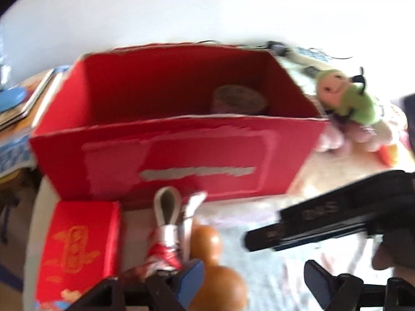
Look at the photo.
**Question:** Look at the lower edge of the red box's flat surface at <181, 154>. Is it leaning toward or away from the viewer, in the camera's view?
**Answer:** away from the viewer

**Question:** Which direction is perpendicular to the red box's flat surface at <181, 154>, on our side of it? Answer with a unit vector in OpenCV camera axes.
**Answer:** (0.17, 0.71, -0.69)

